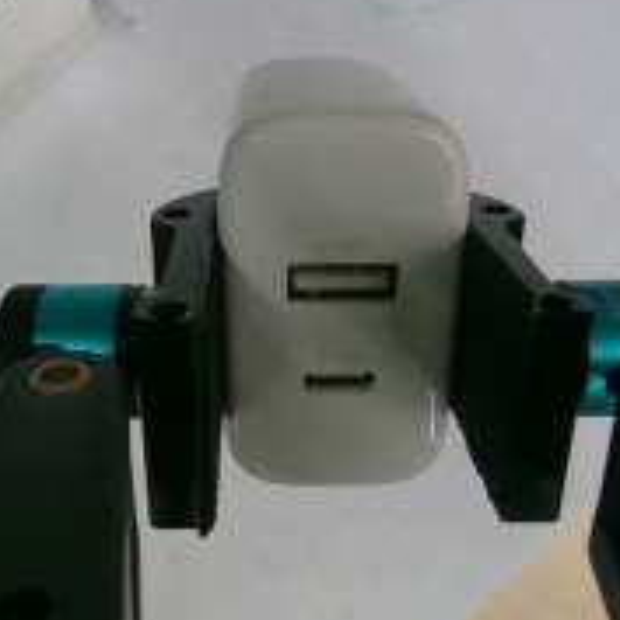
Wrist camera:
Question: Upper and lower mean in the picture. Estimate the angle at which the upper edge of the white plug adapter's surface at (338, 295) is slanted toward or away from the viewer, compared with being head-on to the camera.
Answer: 20° toward

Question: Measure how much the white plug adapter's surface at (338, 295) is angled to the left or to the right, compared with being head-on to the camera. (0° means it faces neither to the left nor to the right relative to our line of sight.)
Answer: 7° right

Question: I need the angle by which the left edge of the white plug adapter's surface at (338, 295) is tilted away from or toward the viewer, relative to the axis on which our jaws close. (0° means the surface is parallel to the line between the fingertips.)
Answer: 1° toward

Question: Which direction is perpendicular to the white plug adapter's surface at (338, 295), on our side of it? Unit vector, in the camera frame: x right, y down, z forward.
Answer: x=0.08, y=0.35, z=-0.93

